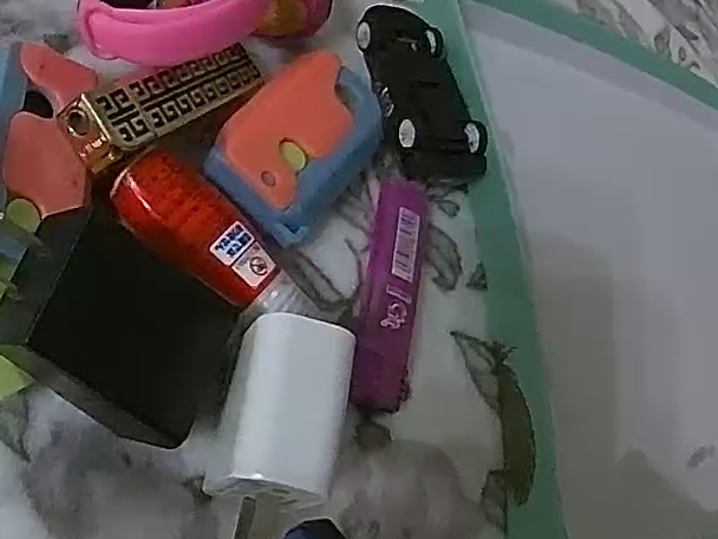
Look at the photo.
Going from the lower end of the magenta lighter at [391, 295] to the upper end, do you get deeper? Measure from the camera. Yes.
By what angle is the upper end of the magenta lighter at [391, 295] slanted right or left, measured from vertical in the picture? Right by 8°.
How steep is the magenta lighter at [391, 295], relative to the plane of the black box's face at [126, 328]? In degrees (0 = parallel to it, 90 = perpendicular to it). 8°.
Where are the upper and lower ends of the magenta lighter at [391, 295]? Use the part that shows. [405, 179] and [371, 411]
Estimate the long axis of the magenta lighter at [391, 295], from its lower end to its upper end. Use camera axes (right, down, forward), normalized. x=0.15, y=-0.86, z=0.49
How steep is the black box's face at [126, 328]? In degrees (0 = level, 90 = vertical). 25°.
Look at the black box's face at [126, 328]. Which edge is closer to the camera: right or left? The left edge.
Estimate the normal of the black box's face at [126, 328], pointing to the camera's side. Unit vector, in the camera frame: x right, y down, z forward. x=0.76, y=-0.08, z=-0.65
